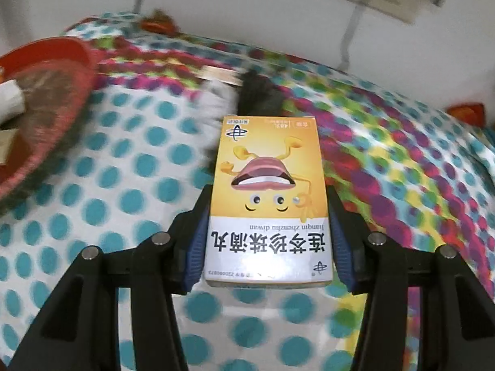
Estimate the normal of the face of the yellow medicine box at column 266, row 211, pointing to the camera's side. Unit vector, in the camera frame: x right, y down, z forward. (-0.06, -0.44, -0.90)
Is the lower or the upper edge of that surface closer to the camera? Lower
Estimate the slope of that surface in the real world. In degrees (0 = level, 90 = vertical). 9°
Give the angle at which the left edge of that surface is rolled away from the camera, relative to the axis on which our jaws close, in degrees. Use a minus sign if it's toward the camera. 0
